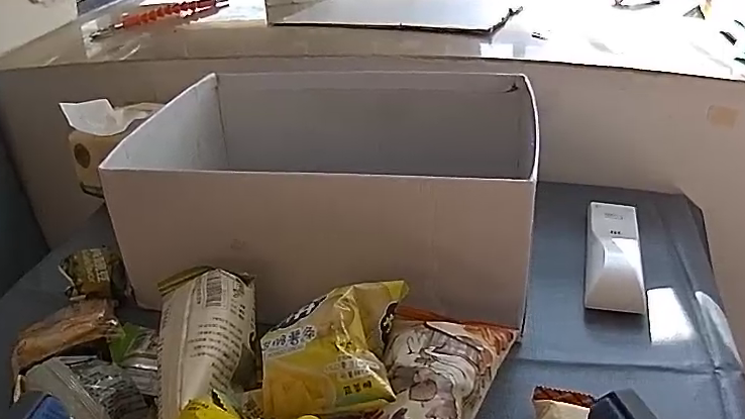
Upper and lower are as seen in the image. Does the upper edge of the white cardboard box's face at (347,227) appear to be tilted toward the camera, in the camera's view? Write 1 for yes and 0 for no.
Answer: 1
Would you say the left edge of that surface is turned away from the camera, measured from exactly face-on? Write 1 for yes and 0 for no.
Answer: 1
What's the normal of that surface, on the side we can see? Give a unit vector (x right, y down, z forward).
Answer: x=-0.18, y=0.49, z=-0.85
